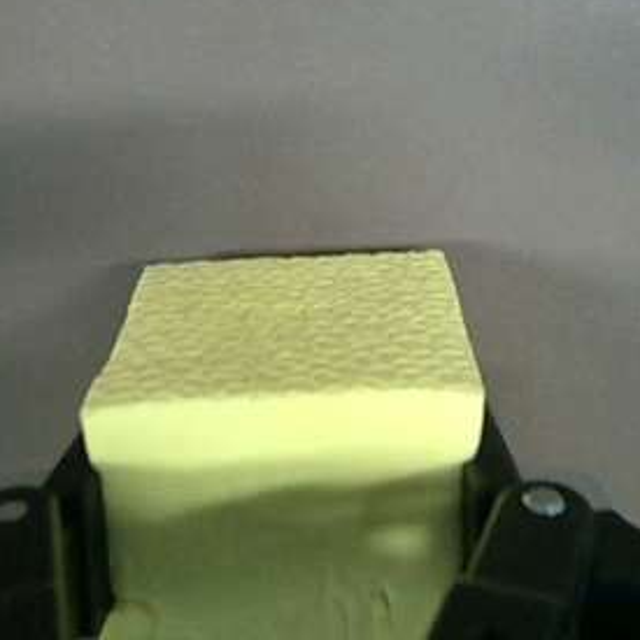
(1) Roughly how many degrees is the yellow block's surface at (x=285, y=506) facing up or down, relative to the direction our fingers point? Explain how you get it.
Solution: Normal (right, down, forward): (-0.04, 0.37, -0.93)
Fingers: (0.03, -0.36, 0.93)
Result: Down by 1°.
